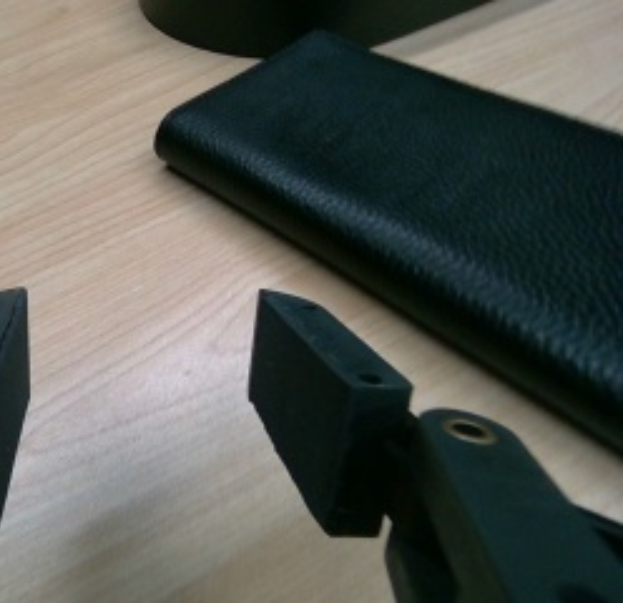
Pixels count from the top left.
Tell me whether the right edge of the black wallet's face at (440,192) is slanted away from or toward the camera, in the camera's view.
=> Away
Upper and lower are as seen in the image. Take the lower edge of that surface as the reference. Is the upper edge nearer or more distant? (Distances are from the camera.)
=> More distant
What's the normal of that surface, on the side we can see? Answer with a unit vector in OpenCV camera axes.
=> [0.19, -0.60, -0.78]
